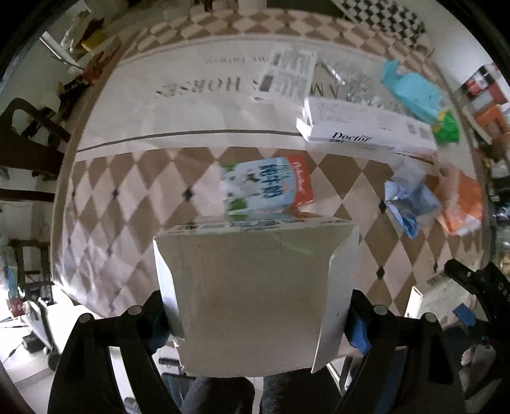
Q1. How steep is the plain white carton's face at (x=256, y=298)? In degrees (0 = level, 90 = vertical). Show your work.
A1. Normal (right, down, forward): x=-0.01, y=0.01, z=-1.00
Up: x=-0.04, y=-0.16, z=-0.99
Result: 10°

